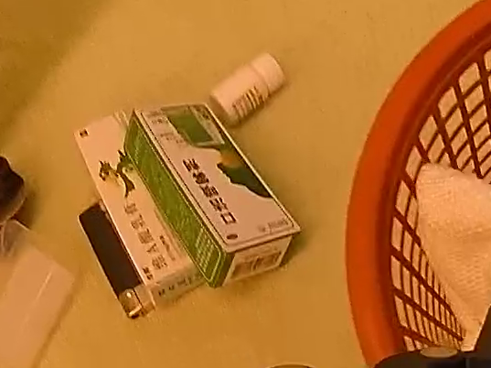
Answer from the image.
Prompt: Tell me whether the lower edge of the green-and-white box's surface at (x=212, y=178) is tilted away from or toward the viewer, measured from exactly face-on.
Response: Toward the viewer.

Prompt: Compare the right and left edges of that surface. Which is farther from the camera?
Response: The right edge.

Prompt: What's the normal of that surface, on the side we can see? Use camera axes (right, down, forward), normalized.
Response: [0.33, -0.71, -0.62]

